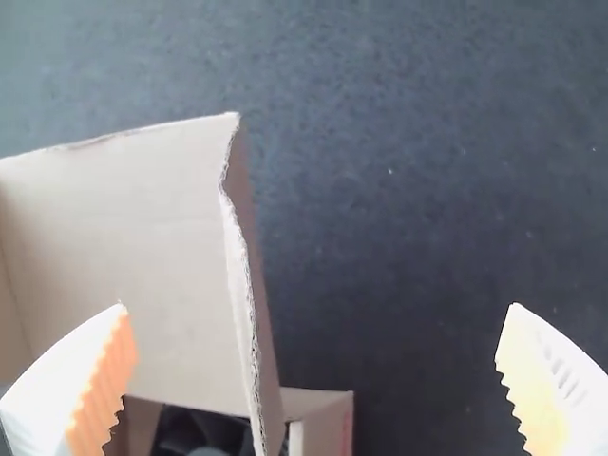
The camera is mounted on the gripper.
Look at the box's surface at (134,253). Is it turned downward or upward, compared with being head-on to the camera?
down
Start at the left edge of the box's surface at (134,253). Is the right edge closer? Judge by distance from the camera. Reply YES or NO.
YES
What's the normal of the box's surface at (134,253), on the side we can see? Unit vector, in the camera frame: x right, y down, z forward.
x=-0.32, y=0.13, z=-0.94
